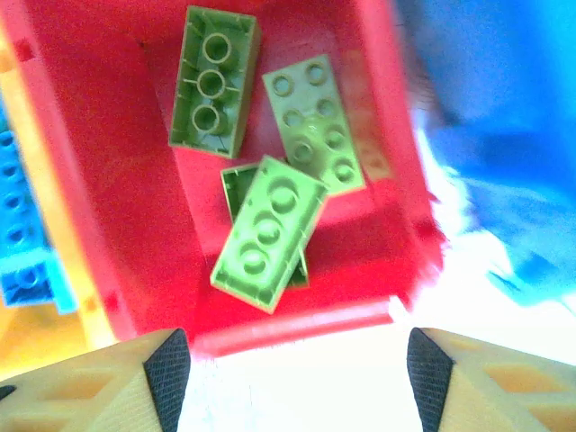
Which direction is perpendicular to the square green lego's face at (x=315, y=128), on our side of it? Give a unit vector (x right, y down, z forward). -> (-0.12, 0.16, -0.98)
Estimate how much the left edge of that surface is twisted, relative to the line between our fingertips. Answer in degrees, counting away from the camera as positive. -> 6
